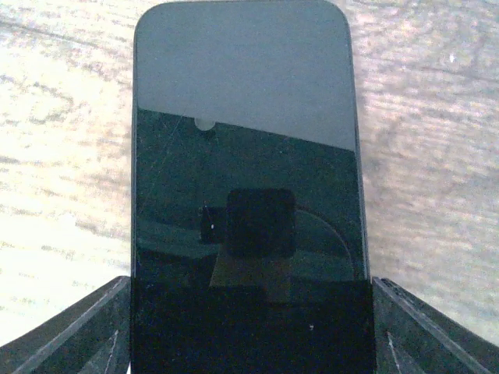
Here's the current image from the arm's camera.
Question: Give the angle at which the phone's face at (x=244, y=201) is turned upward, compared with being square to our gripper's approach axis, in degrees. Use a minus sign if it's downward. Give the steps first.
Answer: Normal (right, down, forward): x=0.02, y=-0.10, z=-1.00
Fingers: x=0.01, y=-0.42, z=0.91
Result: 31

